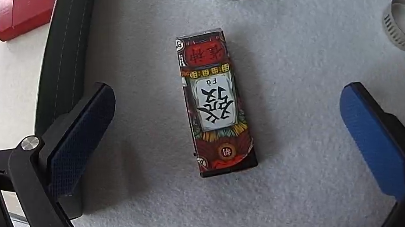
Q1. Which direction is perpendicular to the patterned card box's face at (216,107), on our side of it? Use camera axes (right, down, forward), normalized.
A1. x=-0.11, y=-0.20, z=-0.97

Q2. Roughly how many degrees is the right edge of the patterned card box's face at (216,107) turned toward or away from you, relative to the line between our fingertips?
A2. Toward me by 2 degrees.

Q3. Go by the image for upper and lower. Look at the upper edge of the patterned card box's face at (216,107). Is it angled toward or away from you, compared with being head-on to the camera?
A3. Away from me.

